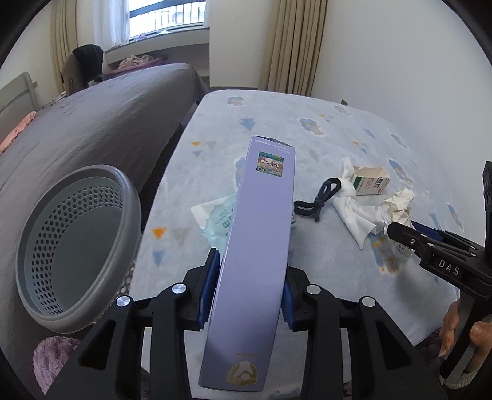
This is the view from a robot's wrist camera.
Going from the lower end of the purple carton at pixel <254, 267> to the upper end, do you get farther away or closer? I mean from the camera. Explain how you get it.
Ends: upper <273, 138>; lower <229, 392>
Axis, lower to upper (right, down, forward): [0.18, -0.86, 0.48]
Result: farther away
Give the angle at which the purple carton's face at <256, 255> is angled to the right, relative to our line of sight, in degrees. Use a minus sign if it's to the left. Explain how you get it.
Normal (right, down, forward): [0.17, -0.45, -0.88]
Result: 13
